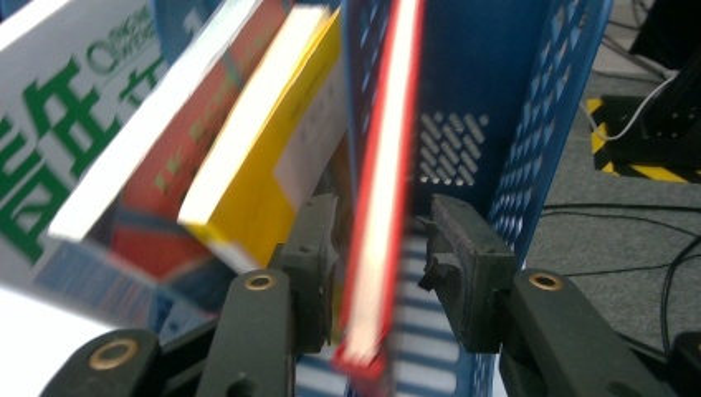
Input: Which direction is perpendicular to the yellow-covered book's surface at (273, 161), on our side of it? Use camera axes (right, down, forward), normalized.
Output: x=0.92, y=0.18, z=-0.35
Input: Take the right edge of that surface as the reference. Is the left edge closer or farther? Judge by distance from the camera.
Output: closer
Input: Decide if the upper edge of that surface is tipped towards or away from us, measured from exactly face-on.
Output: towards
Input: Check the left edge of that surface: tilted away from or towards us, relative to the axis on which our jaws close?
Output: towards
